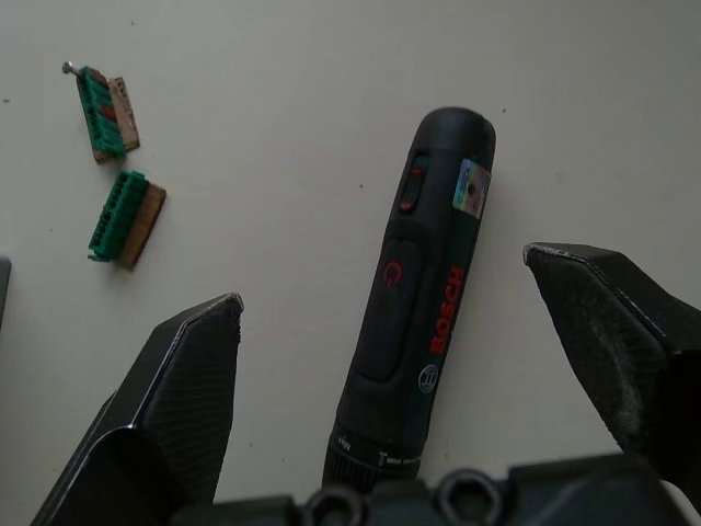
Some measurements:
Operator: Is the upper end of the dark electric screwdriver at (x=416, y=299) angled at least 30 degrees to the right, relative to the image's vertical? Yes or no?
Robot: No
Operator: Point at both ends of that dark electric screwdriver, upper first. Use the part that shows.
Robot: (x=466, y=110) and (x=362, y=496)
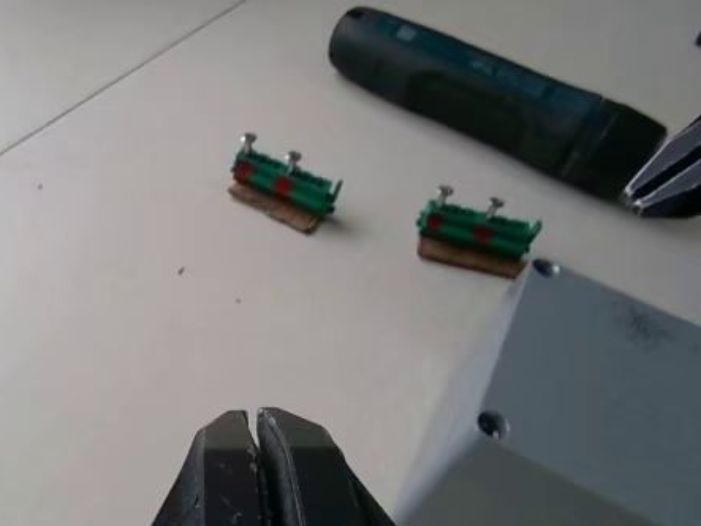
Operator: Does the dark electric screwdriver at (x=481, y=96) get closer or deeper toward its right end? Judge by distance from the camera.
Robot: Closer
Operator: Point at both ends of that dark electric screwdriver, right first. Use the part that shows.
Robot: (x=644, y=168) and (x=332, y=31)
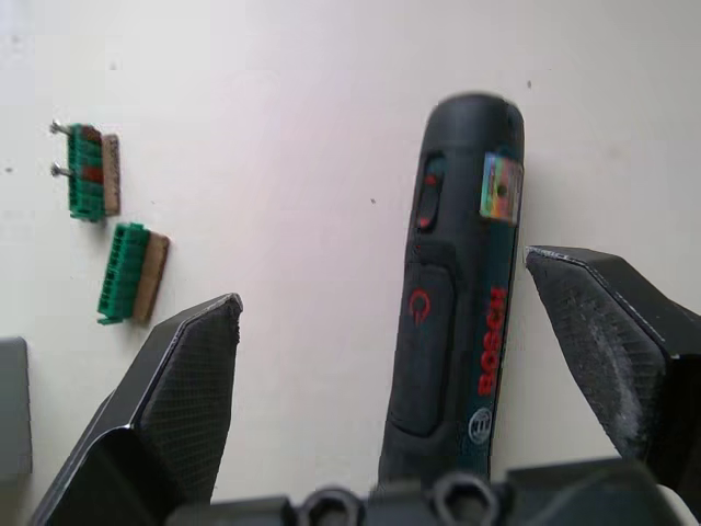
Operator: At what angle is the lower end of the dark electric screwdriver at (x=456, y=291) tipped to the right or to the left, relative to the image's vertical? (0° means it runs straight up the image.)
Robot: 5 degrees left
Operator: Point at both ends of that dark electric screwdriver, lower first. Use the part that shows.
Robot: (x=439, y=496) and (x=471, y=94)
